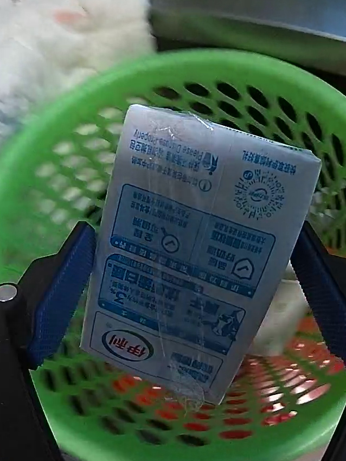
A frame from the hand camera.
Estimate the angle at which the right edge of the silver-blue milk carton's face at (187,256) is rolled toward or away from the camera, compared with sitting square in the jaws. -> toward the camera by 13 degrees
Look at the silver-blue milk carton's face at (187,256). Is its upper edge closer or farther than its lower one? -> closer
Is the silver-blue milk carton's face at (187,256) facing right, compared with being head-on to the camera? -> no
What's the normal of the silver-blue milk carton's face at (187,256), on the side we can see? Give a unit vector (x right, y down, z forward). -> x=-0.27, y=0.25, z=-0.93
